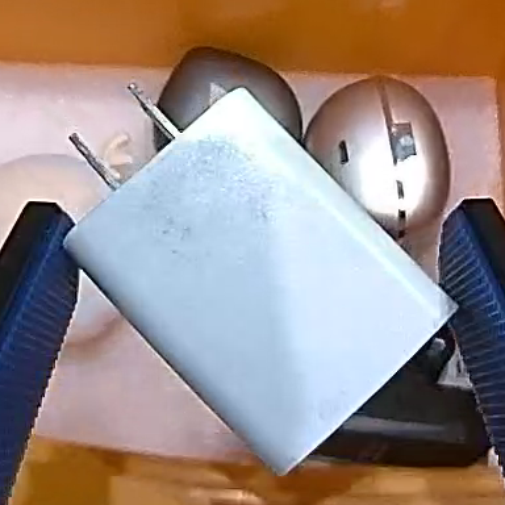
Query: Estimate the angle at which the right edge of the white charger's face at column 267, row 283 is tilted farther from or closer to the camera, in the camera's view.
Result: 2° closer
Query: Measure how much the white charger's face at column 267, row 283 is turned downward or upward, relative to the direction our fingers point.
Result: 37° up
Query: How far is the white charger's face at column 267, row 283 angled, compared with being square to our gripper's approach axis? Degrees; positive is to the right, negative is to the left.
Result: -3
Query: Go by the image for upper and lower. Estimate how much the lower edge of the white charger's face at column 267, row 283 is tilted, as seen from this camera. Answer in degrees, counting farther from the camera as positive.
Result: -3
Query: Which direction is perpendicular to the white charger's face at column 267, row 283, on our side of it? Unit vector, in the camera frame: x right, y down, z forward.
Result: [-0.04, -0.09, -0.99]
